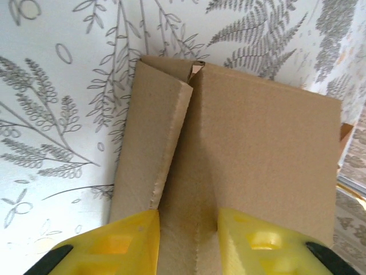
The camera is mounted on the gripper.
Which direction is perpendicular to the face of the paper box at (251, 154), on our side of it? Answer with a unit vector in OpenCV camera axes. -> [0.64, 0.06, -0.77]
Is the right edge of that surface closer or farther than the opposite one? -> farther
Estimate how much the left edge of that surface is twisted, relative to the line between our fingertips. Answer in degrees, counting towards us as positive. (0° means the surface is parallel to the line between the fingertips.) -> 41
